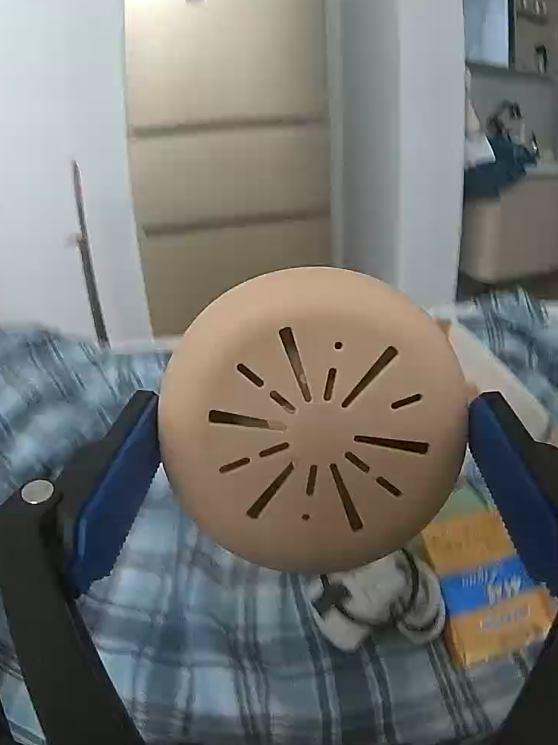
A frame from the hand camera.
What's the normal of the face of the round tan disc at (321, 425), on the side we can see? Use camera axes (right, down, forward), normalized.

[-0.01, 0.10, -1.00]

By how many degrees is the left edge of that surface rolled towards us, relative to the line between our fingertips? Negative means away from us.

4

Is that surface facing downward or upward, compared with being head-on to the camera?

Downward.

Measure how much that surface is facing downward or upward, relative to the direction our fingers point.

22 degrees upward.

